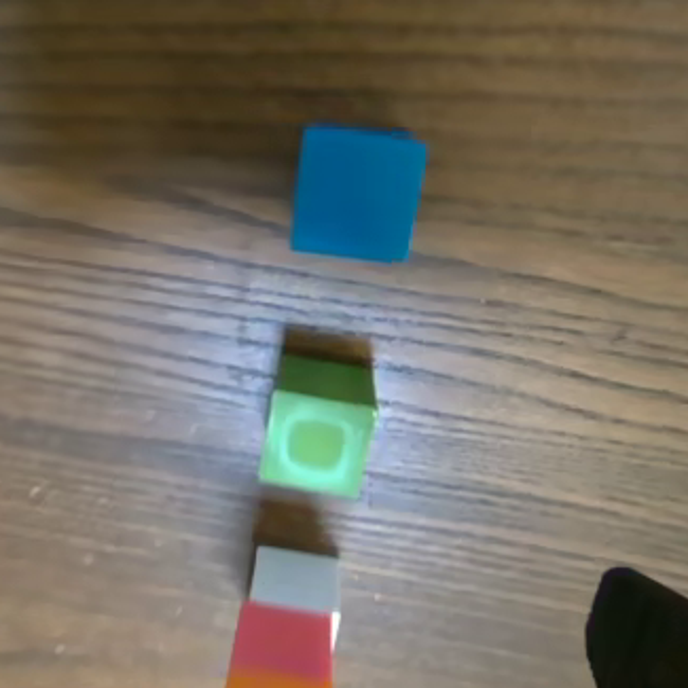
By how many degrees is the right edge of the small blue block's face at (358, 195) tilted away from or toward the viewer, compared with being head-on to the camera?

3 deg away

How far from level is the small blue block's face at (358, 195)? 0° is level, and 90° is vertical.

1 deg

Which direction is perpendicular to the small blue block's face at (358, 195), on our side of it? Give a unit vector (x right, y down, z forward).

[0.03, 0.32, -0.95]

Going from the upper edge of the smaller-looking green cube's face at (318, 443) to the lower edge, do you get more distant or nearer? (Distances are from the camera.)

More distant

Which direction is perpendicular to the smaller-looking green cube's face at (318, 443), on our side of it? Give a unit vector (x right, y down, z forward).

[-0.03, 0.31, -0.95]

